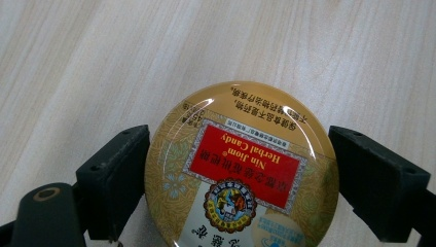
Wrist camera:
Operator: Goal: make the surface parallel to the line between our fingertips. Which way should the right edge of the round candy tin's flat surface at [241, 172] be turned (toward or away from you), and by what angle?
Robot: Turn it 1 degree toward me.
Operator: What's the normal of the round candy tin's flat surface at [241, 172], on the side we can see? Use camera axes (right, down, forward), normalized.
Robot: [0.02, -0.18, -0.98]
